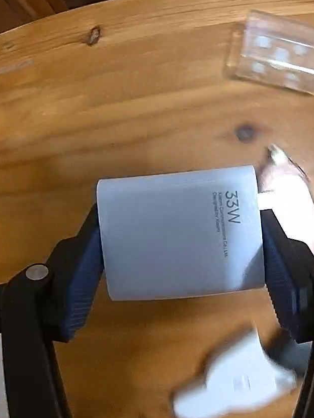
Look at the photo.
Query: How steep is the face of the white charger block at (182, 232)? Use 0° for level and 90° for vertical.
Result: 3°
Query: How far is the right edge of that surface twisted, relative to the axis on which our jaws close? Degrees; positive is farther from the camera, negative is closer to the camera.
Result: -3
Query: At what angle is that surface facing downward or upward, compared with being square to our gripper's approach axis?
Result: 25° up
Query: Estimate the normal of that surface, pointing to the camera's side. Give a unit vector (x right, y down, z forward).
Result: x=-0.12, y=0.07, z=-0.99
